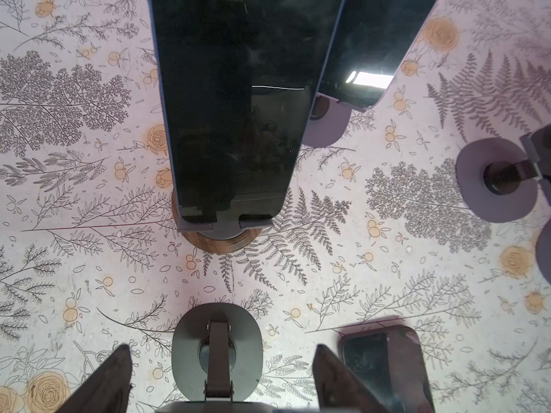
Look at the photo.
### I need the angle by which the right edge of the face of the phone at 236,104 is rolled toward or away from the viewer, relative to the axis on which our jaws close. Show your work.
Normal (right, down, forward): x=0.23, y=0.71, z=-0.66
Line between the fingertips: x=0.97, y=0.00, z=0.23
Result: away by 4°

